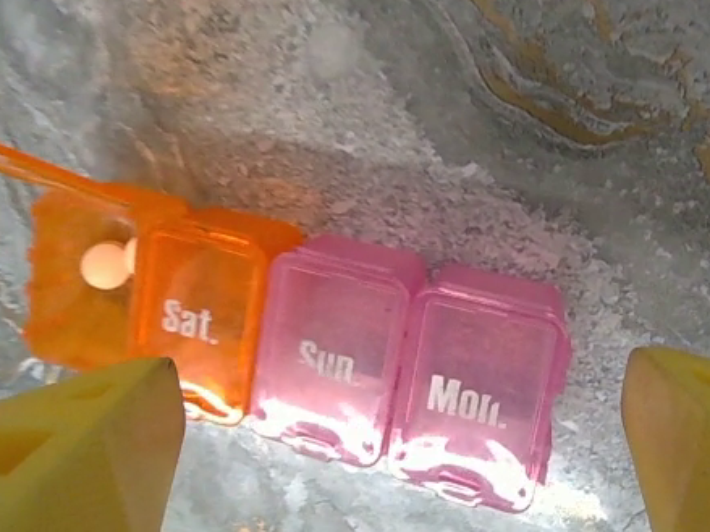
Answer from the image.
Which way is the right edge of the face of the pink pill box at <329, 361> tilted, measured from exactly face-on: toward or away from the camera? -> Toward
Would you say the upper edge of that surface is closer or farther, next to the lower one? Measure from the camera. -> Closer
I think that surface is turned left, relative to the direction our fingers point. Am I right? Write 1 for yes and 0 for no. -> 1
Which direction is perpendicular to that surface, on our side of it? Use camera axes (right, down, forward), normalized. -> x=-0.30, y=0.25, z=-0.92
